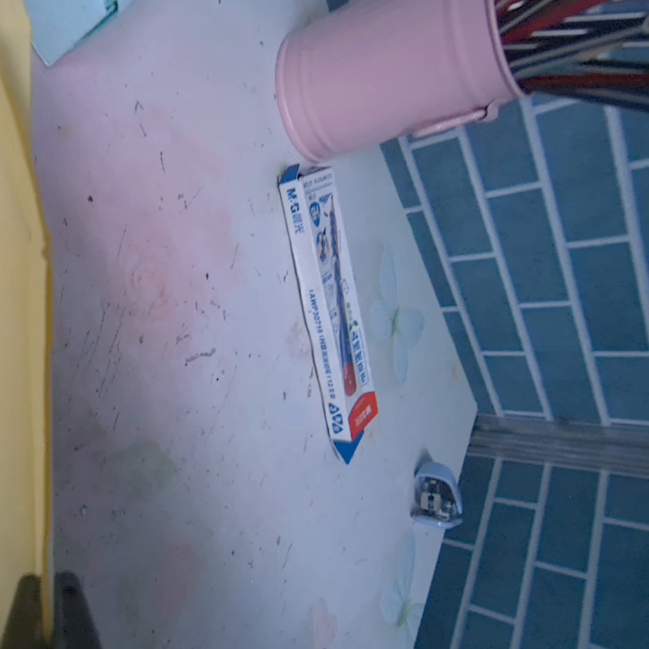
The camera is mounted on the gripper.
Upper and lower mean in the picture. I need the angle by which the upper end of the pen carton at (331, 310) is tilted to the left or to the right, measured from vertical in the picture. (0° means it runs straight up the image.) 11° to the left
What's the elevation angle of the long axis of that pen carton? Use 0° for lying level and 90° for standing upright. 0°
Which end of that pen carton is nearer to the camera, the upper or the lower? the upper end
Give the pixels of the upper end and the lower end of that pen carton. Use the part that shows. (301, 163) and (361, 462)
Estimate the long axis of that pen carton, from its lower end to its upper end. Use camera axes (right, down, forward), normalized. (-0.18, -0.95, -0.27)
